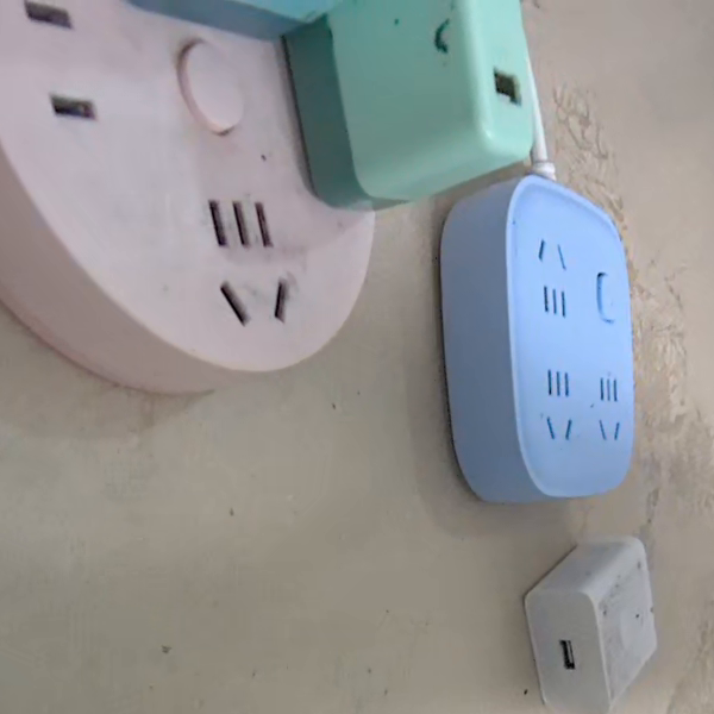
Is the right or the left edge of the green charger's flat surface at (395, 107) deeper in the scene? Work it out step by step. Normal (right, down, forward): (-0.55, 0.20, -0.81)
Result: left
